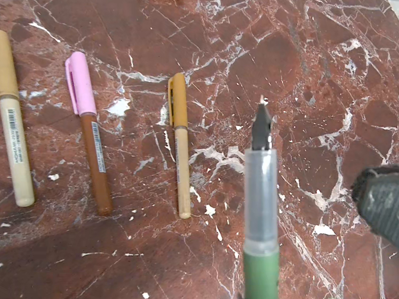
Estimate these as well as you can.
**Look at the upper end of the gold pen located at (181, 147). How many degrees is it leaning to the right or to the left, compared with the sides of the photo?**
Left by 5°.

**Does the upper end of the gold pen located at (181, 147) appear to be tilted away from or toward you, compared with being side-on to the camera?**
Away.

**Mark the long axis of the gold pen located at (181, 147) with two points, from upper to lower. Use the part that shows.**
(175, 73) and (186, 218)

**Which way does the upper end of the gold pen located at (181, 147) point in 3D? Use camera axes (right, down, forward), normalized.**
x=-0.09, y=-0.92, z=0.38

